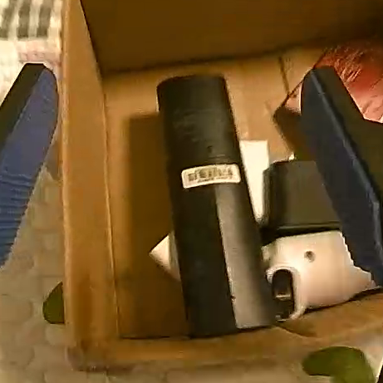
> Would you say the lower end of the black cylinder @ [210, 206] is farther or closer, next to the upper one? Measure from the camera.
closer
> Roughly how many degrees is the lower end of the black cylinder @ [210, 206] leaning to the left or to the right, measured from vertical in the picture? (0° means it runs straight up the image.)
9 degrees to the right
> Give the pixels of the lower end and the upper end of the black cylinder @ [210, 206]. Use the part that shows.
[230, 335] and [189, 74]
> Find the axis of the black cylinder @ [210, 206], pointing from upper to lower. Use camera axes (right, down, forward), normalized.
(0.12, 0.92, -0.37)
